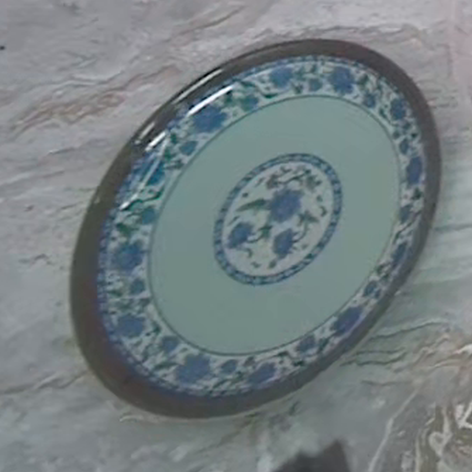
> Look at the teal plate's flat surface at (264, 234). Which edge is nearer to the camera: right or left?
The right edge.
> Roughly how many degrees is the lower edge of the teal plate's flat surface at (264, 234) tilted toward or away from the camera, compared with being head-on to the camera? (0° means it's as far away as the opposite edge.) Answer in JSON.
{"direction": "toward", "degrees": 24}
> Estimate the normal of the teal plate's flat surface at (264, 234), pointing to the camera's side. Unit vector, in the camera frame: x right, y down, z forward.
(-0.51, -0.36, -0.78)
